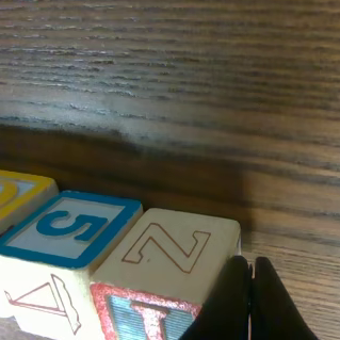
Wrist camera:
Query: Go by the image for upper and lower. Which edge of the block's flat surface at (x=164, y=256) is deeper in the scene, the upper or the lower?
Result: The upper edge
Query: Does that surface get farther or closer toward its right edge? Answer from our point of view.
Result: Closer
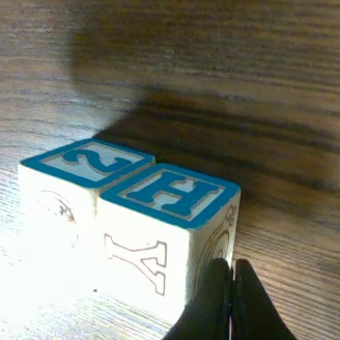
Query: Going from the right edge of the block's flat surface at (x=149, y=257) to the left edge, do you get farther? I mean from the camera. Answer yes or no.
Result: Yes
